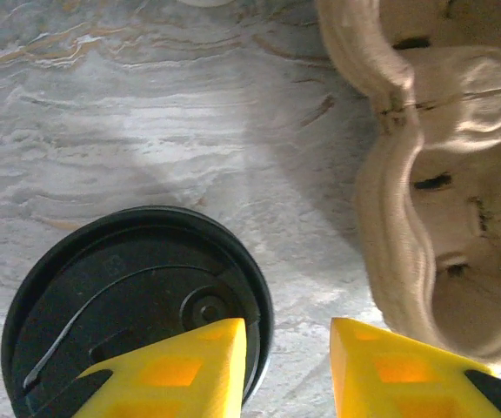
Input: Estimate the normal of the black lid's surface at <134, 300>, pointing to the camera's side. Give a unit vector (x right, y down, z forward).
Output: [0.25, -0.03, -0.97]
